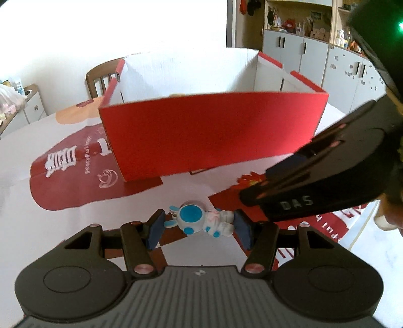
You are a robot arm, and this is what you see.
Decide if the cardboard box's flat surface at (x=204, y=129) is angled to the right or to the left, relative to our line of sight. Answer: to the right
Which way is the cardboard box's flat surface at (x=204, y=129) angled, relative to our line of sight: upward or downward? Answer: downward
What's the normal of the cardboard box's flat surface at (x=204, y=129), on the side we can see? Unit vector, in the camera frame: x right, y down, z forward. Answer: [0.24, 0.74, -0.63]
